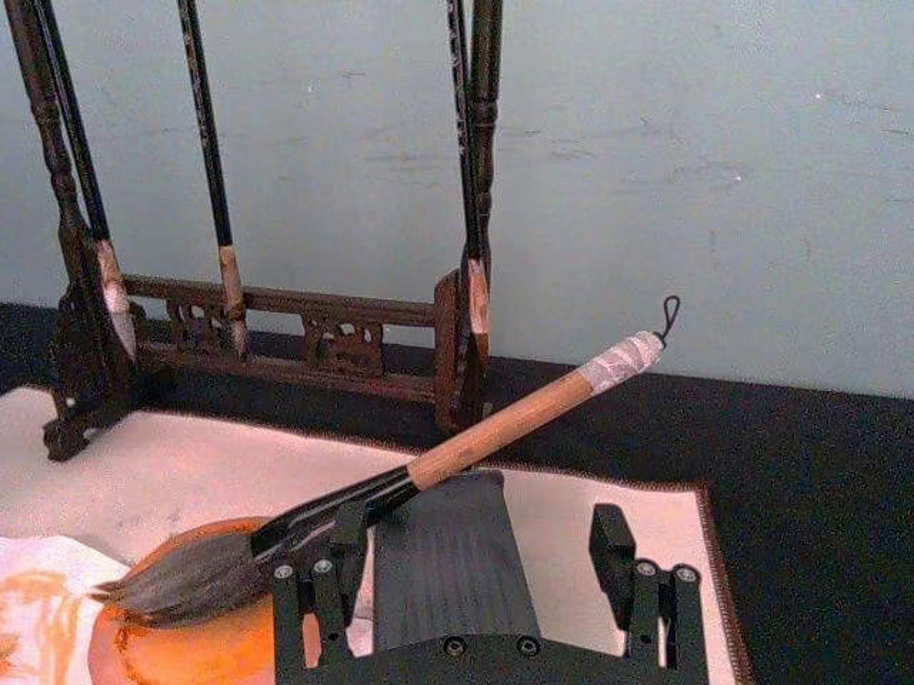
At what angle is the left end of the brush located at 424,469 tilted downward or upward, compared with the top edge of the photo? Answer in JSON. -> {"direction": "down", "degrees": 28}
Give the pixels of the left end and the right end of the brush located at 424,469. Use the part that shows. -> 107,638 and 693,324
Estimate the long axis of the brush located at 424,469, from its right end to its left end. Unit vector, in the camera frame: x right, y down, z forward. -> x=-0.88, y=0.48, z=0.01
